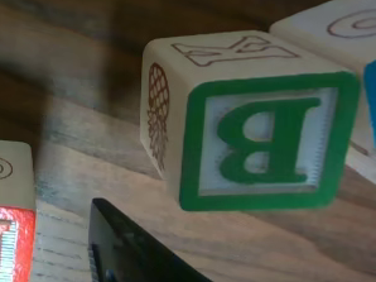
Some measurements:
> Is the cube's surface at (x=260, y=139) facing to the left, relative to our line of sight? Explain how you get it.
Normal (right, down, forward): (0.32, 0.47, -0.83)
Result: no
